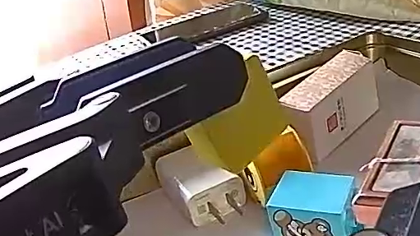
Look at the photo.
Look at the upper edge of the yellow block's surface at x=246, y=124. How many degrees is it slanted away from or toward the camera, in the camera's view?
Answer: 17° toward
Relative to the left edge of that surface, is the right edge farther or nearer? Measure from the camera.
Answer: farther
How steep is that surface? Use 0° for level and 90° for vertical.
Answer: 86°
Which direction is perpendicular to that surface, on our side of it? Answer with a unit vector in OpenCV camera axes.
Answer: x=0.43, y=0.25, z=-0.87
